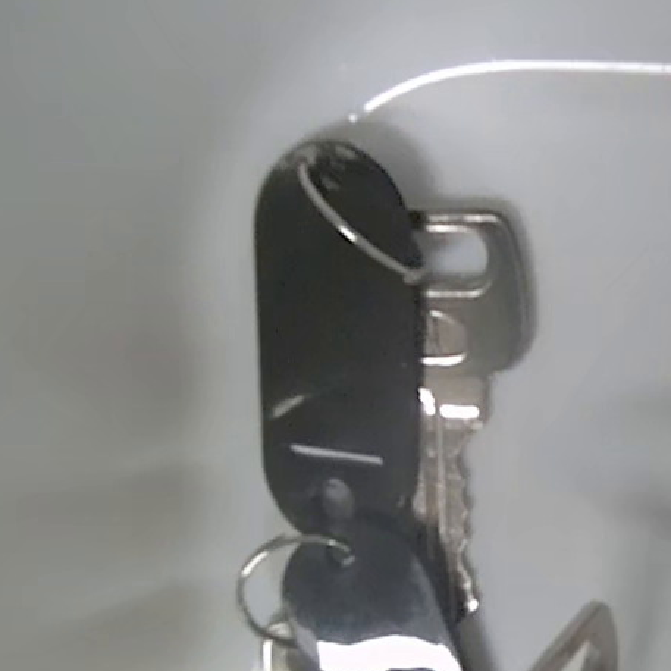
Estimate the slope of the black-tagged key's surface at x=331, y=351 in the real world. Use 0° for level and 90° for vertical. 4°.
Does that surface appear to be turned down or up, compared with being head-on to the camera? Down.
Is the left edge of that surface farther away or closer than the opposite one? Farther away.
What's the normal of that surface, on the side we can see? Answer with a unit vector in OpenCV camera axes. (-0.36, 0.13, -0.92)
